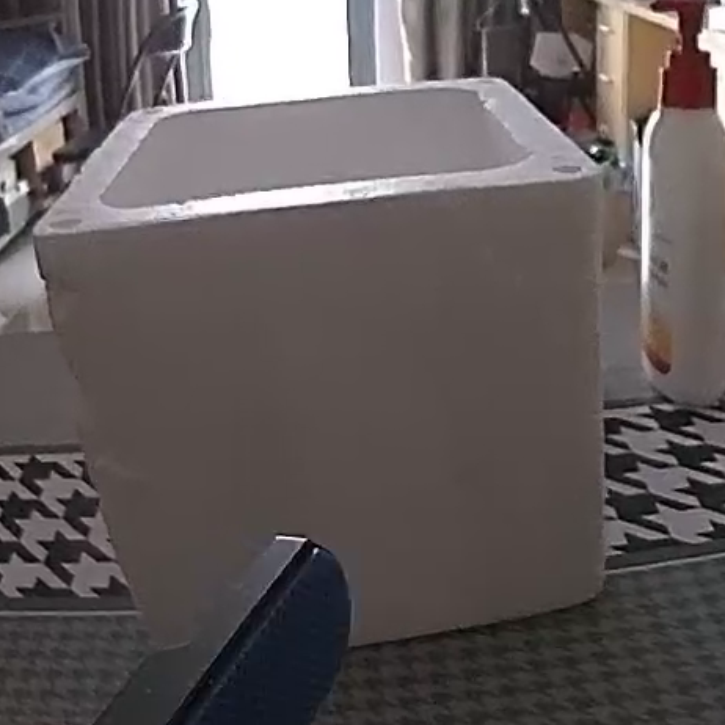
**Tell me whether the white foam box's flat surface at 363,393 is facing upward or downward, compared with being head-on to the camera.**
down

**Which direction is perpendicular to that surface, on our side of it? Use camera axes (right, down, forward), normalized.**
[0.07, 0.44, -0.90]

